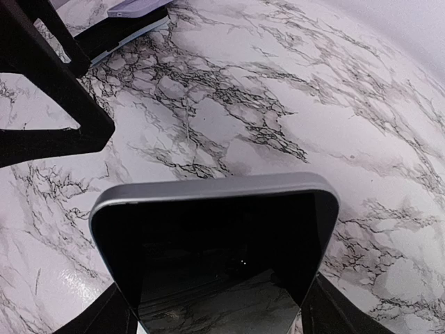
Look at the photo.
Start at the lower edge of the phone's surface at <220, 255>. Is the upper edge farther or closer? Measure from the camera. Closer.
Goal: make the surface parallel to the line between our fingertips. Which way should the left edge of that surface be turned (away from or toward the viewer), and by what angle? Turn it 5 degrees away from the viewer.
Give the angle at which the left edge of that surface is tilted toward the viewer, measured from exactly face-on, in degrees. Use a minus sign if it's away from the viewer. 8
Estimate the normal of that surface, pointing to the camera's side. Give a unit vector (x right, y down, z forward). [0.11, 0.43, -0.90]
